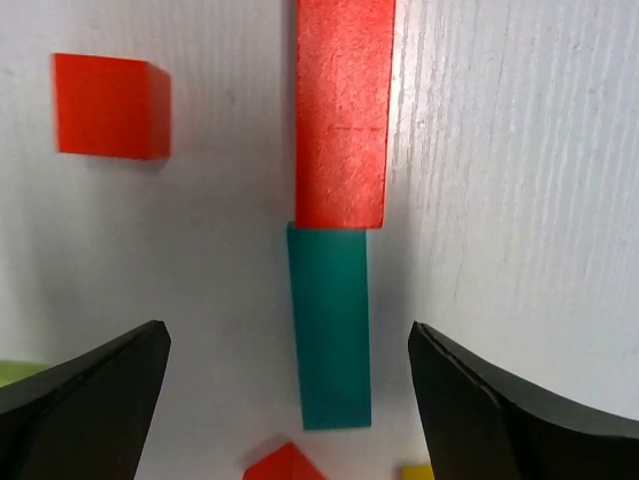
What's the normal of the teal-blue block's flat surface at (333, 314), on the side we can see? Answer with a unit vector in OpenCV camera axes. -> (0.05, 0.17, -0.98)
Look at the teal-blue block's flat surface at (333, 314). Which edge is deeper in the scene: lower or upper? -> the lower edge
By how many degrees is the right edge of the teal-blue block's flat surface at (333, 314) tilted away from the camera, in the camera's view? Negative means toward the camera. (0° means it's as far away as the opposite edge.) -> 5
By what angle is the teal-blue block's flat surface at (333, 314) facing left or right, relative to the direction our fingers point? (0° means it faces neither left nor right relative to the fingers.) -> right by 2 deg
